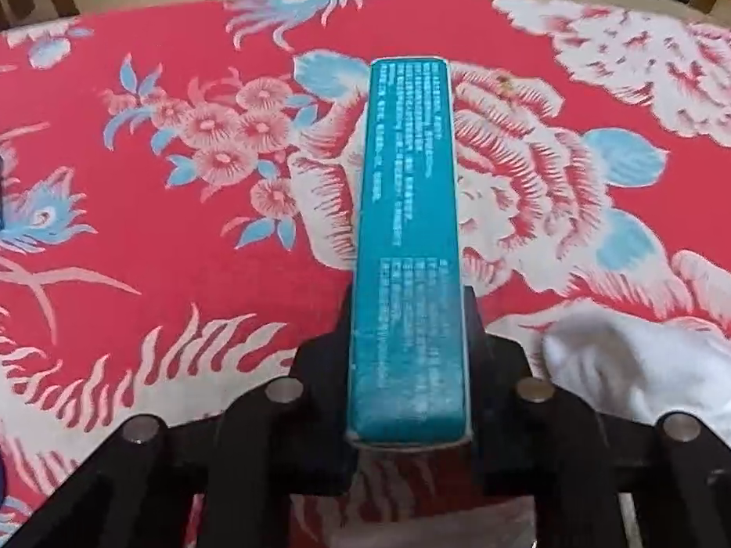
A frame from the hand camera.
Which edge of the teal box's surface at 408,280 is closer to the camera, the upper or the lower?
The lower edge
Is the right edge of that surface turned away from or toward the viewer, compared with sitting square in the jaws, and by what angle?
Toward the viewer by 1°
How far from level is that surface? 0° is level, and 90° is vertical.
6°
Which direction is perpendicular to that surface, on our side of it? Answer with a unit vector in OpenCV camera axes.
[-0.10, -0.44, -0.89]
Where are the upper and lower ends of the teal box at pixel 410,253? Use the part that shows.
409,57 and 412,448
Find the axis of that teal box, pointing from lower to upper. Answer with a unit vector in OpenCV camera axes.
[0.04, -0.90, 0.44]
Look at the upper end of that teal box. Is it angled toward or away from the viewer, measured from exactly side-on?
Away from the viewer
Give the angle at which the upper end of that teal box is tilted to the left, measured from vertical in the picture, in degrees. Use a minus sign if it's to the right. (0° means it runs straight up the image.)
0
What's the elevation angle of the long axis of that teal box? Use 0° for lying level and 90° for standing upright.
1°
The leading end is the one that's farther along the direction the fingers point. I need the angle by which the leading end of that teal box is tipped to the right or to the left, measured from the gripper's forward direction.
To the left by 1°
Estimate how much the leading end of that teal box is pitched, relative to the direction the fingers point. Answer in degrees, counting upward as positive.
37
